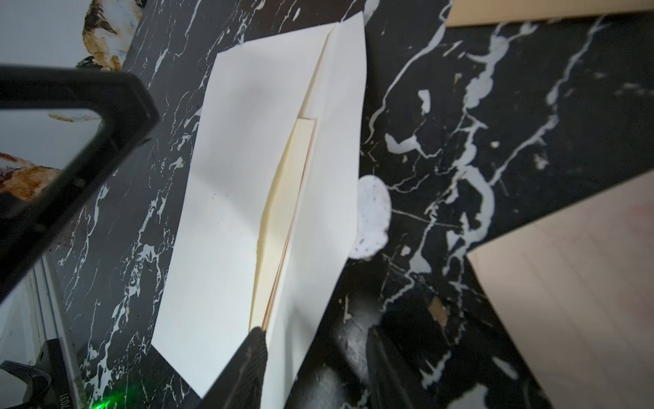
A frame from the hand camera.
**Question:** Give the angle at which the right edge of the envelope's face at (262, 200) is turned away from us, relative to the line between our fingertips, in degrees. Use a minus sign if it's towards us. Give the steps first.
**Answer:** Normal (right, down, forward): (-0.43, -0.17, -0.89)
Line between the fingertips: (1.00, 0.01, 0.04)
Result: -28

